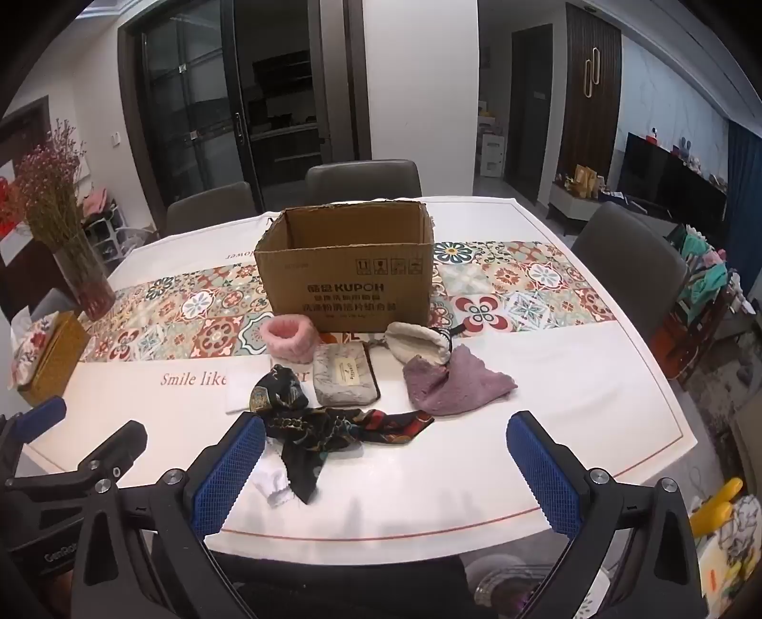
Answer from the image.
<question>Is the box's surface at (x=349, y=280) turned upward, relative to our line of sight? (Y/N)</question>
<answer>N</answer>
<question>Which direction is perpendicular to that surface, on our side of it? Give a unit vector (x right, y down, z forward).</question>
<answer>(-0.05, 0.68, -0.74)</answer>
